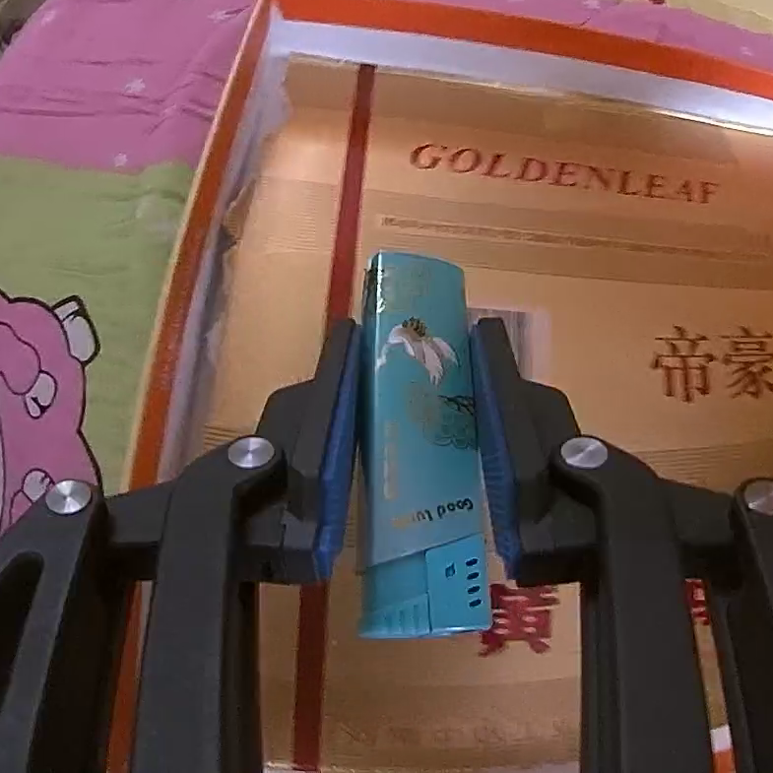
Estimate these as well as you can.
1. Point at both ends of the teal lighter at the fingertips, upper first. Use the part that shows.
column 413, row 251 and column 425, row 637
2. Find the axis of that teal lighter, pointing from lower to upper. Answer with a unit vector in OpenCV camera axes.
(0.00, -0.94, 0.35)
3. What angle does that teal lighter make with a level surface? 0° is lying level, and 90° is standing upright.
1 deg
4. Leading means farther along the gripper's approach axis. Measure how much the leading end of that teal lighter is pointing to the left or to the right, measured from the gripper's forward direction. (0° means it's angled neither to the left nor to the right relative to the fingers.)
2 deg to the left
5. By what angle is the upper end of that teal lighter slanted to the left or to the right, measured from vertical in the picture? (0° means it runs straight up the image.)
2 deg to the left
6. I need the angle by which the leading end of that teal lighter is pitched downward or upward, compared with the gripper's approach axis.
35 deg upward
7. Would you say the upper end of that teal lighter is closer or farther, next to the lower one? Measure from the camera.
farther
